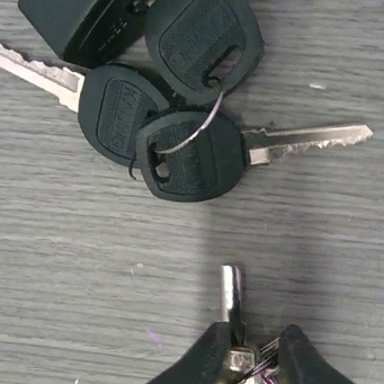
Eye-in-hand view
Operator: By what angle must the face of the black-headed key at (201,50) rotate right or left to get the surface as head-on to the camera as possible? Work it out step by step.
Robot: Normal (right, down, forward): (-0.37, 0.21, -0.91)
Result: turn it right by 21 deg
